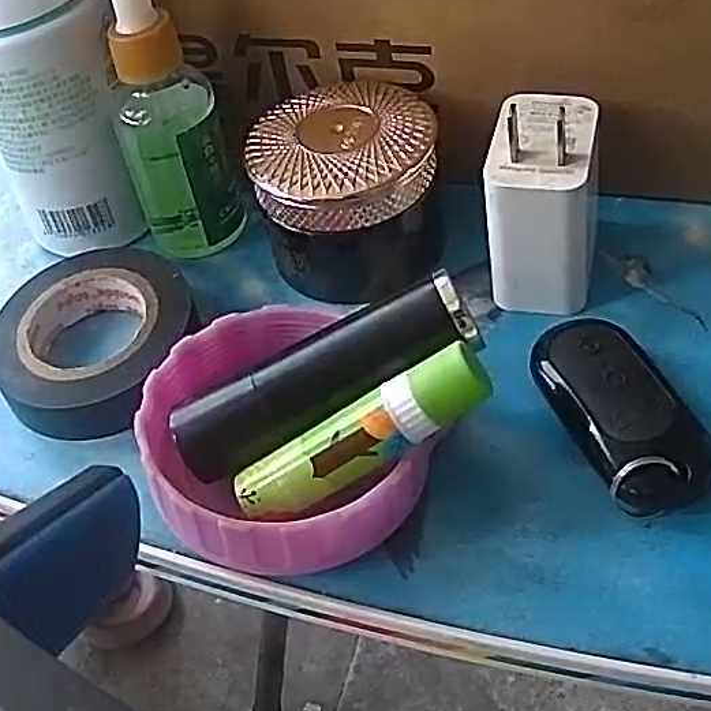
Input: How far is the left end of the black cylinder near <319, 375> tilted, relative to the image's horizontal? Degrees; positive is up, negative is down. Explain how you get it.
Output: Ends: left <180, 455>; right <458, 294>
Result: -30
